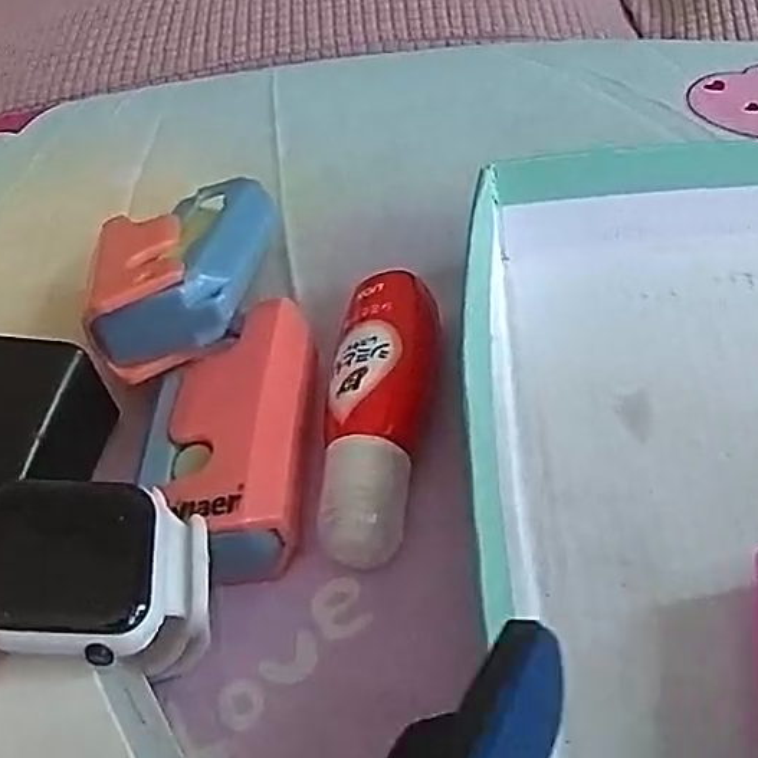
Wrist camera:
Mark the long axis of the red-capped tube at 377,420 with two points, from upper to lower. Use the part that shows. 402,268 and 360,572
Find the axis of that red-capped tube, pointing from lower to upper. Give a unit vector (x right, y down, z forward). (0.13, -0.80, 0.59)
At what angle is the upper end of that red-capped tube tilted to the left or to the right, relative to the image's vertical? To the right by 8 degrees
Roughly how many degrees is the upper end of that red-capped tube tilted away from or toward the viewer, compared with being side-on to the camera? Away from the viewer by 34 degrees
